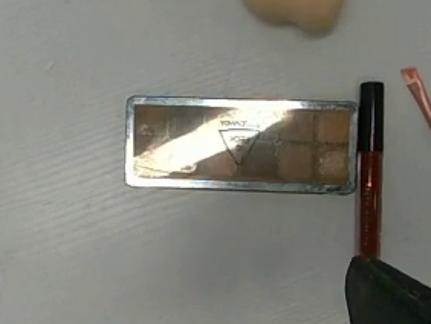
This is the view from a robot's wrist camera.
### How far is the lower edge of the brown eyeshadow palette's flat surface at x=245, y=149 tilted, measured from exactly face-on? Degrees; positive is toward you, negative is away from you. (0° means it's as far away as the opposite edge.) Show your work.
Normal (right, down, forward): (-0.03, -0.03, -1.00)
Result: 3

